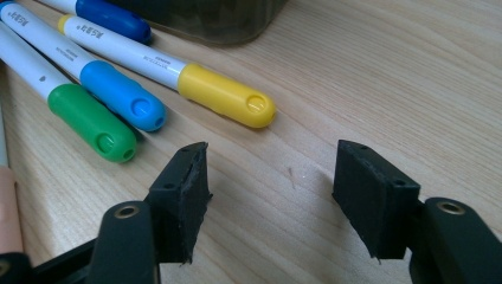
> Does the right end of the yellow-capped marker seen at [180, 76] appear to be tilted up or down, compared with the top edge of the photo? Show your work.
Ends: right [273, 117]; left [59, 22]
Result: Down
